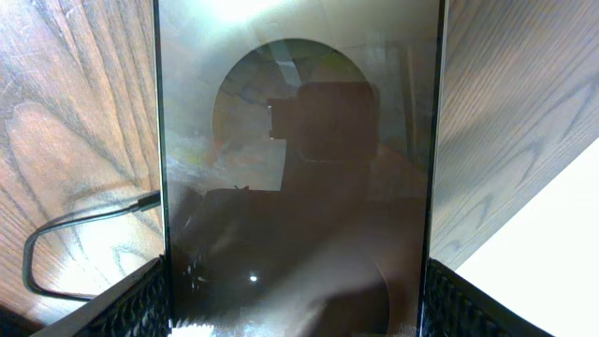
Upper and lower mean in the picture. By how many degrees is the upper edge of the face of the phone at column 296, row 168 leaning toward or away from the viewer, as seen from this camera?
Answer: 6° toward the viewer
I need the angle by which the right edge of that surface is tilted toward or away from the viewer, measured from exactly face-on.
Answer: 3° toward the viewer
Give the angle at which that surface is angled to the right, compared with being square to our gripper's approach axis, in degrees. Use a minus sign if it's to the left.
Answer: -2
